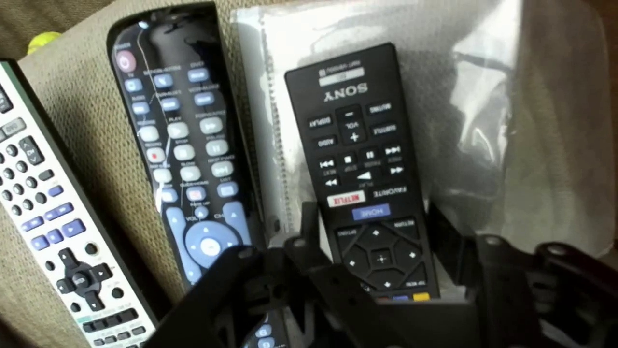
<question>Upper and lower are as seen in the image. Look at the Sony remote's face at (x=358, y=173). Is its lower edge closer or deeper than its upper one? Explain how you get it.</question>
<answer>Normal (right, down, forward): [-0.15, 0.28, -0.95]
Result: deeper</answer>
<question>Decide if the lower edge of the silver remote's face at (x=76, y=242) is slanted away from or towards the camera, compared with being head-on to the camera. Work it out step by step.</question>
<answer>Normal (right, down, forward): [-0.15, 0.24, -0.96]
Result: away</answer>
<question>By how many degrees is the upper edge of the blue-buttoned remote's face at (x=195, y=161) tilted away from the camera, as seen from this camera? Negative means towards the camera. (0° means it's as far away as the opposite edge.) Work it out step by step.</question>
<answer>Normal (right, down, forward): [-0.10, 0.32, -0.94]
Result: -18</answer>
